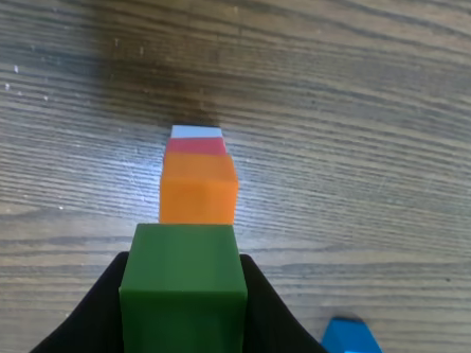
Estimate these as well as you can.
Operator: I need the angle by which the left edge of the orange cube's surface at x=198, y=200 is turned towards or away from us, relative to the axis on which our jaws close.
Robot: away from us by 4°
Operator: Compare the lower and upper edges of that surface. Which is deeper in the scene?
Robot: the lower edge
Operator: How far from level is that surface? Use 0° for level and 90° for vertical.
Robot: 8°
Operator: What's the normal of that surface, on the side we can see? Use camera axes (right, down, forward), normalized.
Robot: (0.07, 0.26, -0.96)
